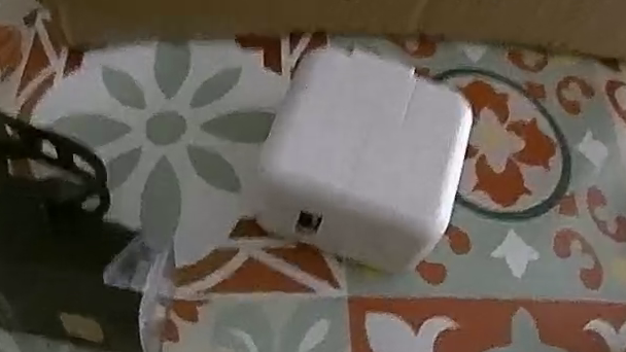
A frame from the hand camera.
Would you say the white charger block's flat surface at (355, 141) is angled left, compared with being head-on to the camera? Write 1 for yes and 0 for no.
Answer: 0
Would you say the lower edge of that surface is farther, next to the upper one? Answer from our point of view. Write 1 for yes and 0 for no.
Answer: 0
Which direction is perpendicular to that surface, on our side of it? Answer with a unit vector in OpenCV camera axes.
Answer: x=0.15, y=-0.47, z=-0.87
